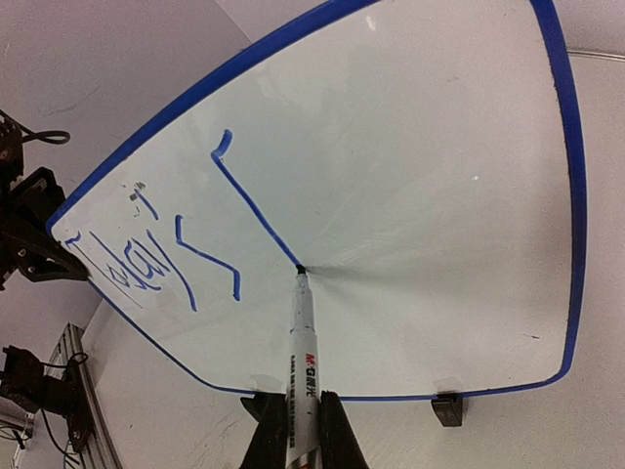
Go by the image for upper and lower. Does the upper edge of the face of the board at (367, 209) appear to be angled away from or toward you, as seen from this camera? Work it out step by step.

Normal (right, down, forward): (-0.27, 0.64, -0.72)
Result: toward me

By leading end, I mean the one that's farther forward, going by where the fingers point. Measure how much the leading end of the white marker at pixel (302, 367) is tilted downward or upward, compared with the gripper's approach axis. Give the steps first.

Ends: upper (302, 266); lower (303, 468)
Axis, lower to upper (right, down, forward): (-0.03, -0.48, 0.88)
Fingers: (-0.02, -0.44, 0.90)
Result: upward by 2°

